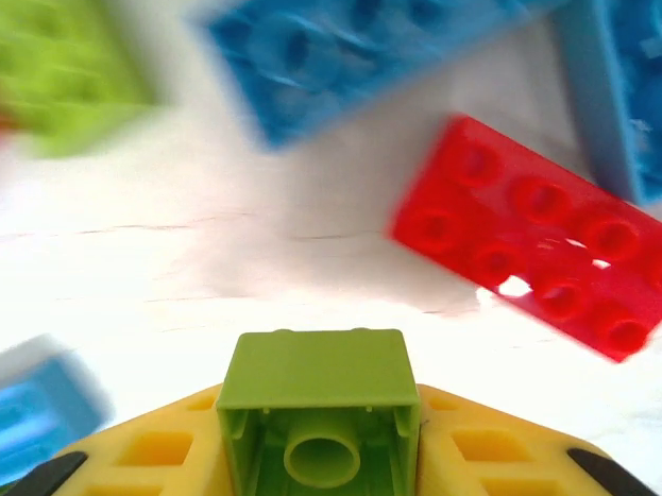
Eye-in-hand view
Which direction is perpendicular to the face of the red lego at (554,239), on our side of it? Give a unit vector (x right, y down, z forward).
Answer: x=-0.14, y=0.25, z=-0.96
